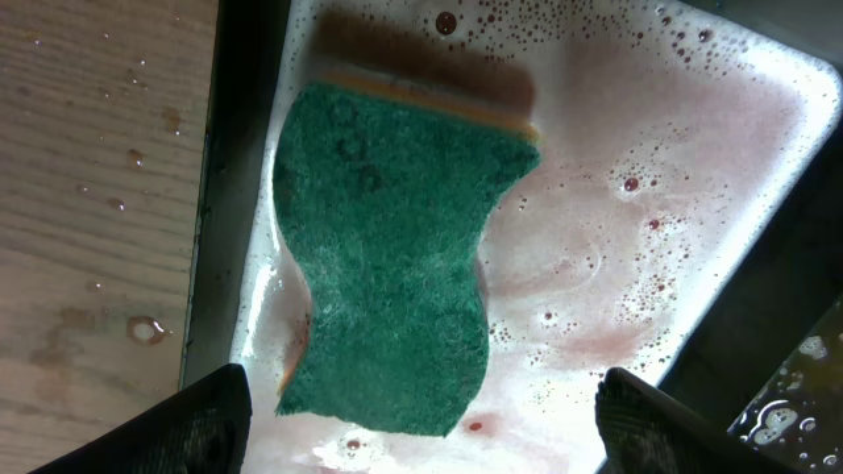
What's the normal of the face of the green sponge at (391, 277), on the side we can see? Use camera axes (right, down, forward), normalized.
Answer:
(-0.01, 0.41, -0.91)
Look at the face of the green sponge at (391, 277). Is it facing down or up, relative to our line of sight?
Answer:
Down.
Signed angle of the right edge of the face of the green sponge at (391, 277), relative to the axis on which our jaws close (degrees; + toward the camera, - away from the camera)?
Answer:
0
